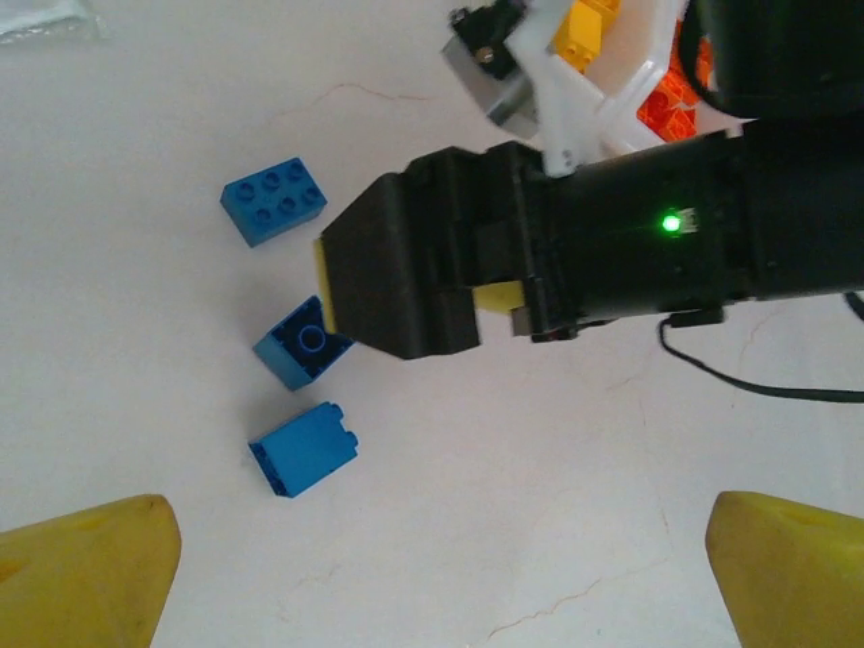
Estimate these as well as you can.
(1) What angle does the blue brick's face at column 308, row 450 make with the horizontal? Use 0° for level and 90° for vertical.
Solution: 1 deg
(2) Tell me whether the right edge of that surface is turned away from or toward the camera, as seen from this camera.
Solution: away
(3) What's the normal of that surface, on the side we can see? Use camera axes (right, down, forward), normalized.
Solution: [0.47, -0.23, -0.85]
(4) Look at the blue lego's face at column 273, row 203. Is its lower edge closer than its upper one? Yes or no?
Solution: yes
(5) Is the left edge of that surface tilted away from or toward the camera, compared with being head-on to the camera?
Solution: toward
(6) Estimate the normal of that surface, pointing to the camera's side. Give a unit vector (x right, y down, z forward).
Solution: [0.49, -0.22, -0.84]
